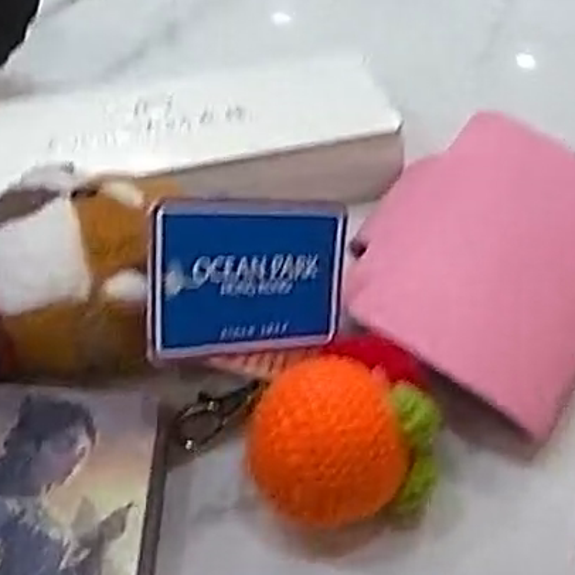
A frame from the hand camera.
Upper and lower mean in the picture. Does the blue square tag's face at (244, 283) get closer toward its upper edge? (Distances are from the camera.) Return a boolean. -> true
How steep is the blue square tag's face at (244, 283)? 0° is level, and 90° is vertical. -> 60°
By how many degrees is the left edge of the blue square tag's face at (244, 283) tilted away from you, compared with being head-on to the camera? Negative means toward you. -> -38
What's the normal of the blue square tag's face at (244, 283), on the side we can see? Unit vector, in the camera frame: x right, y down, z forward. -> [0.64, 0.13, -0.75]
